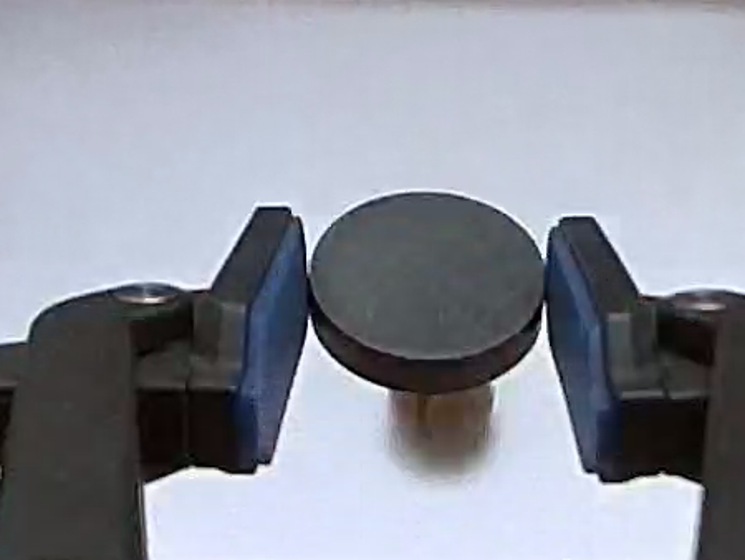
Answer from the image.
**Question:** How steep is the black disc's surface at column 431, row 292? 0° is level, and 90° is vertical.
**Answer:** 11°

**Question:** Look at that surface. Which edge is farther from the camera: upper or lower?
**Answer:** Upper

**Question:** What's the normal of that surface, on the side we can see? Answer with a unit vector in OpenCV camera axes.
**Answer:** (-0.02, -0.59, -0.81)

